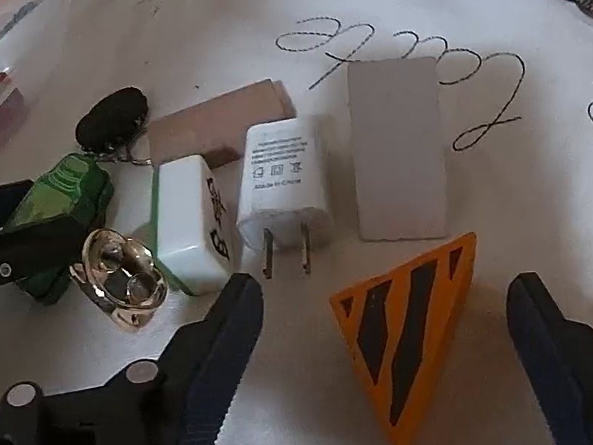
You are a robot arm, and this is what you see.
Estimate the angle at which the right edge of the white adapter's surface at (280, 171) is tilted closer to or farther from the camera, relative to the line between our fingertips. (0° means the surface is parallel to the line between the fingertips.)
Closer to the camera by 5 degrees.
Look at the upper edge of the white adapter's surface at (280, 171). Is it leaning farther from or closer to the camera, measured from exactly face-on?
Farther from the camera.
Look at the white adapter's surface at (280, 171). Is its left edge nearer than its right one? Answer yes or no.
No.
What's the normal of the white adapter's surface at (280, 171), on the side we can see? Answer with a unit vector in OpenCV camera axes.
x=-0.25, y=-0.55, z=-0.80
